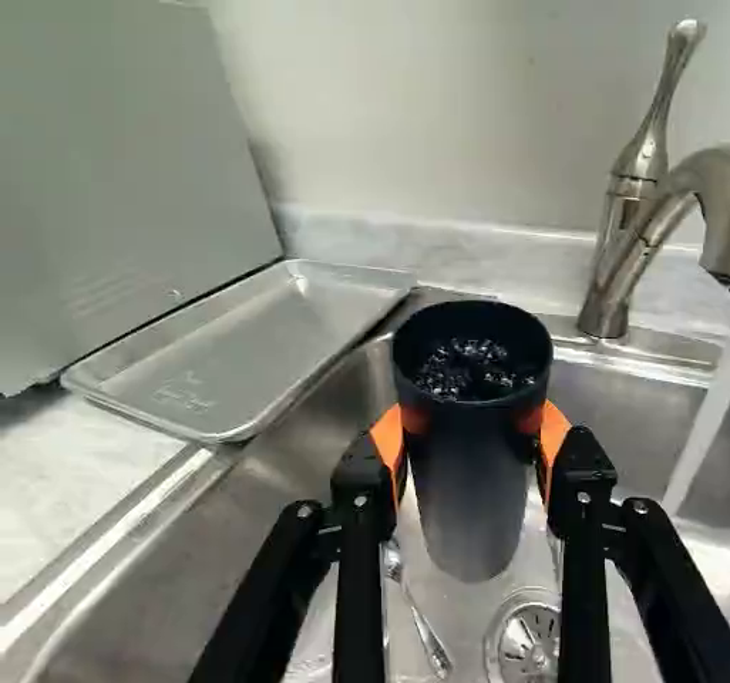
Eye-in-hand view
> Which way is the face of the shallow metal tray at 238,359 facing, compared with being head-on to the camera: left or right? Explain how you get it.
Normal (right, down, forward): x=-0.19, y=-0.84, z=-0.50
Result: Left
